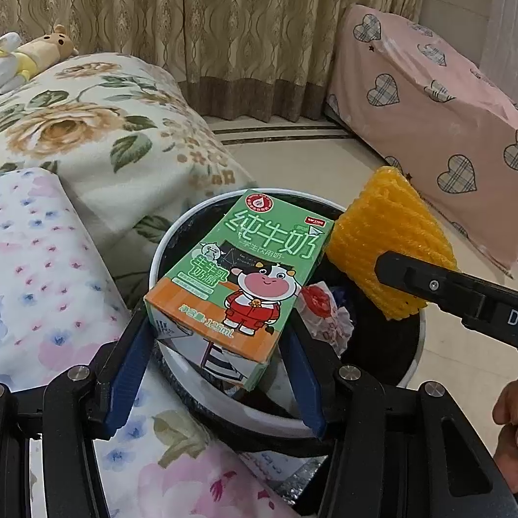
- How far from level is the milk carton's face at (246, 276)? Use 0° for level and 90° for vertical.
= 2°.
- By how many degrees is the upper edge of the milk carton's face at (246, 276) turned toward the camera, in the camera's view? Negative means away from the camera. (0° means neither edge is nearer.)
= -40
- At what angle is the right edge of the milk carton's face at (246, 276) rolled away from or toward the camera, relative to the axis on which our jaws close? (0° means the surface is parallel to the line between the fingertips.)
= Away by 1°.
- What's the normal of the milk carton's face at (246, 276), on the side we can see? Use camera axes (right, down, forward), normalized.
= x=0.14, y=-0.68, z=-0.72
